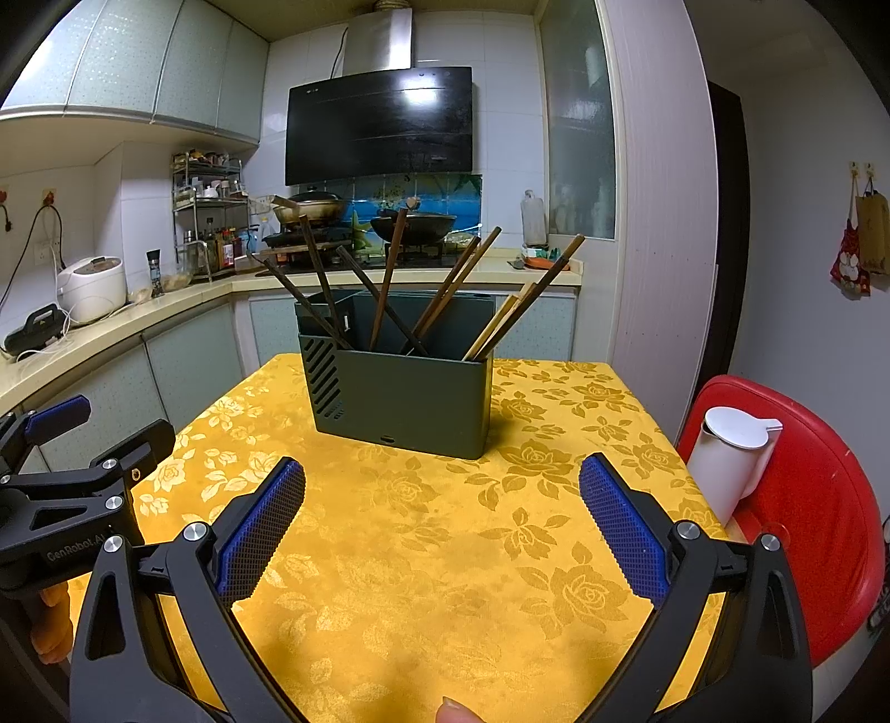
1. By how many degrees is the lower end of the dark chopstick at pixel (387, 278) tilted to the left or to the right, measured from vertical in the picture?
left by 13 degrees
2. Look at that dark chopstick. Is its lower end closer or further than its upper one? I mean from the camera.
further
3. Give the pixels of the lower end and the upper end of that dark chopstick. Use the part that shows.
(371, 351) and (405, 207)
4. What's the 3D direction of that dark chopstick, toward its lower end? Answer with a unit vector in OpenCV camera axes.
[-0.28, 0.82, 0.51]
